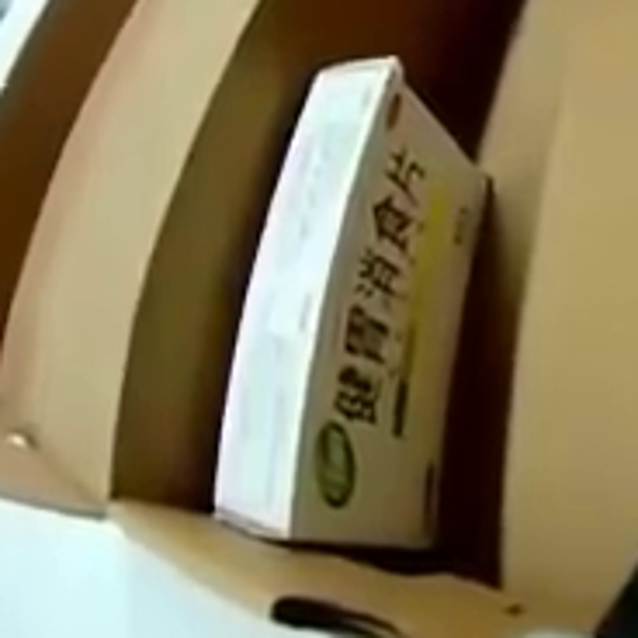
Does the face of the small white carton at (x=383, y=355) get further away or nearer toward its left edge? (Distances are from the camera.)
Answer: nearer
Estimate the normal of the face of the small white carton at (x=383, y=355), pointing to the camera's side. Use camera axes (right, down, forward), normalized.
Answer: x=0.74, y=0.03, z=-0.68
